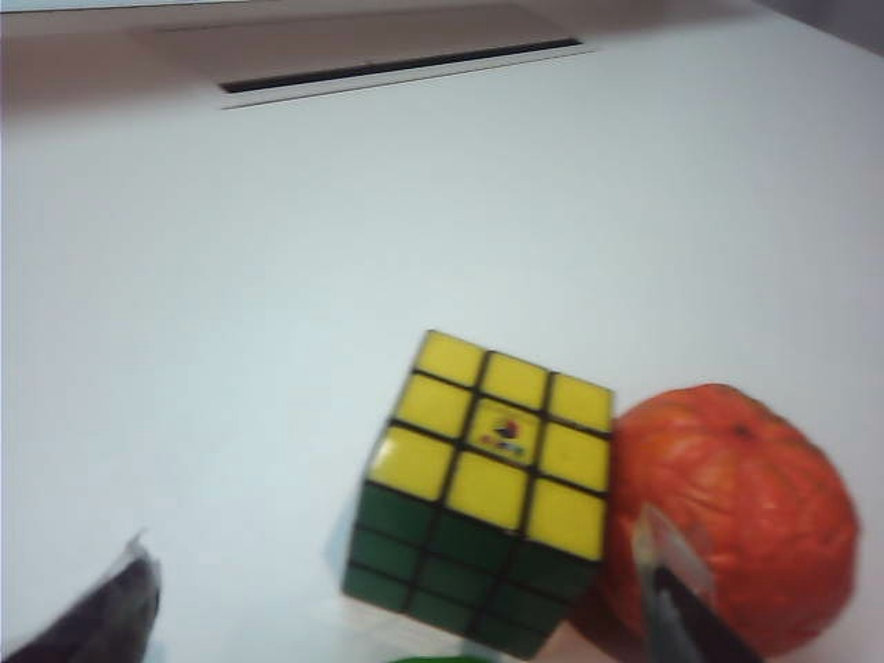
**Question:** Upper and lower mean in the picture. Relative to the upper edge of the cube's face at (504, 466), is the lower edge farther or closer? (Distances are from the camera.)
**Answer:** Closer.

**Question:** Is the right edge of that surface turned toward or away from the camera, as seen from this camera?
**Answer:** Away.

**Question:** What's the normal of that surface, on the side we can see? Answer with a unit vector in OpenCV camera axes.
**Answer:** (0.20, -0.71, -0.67)

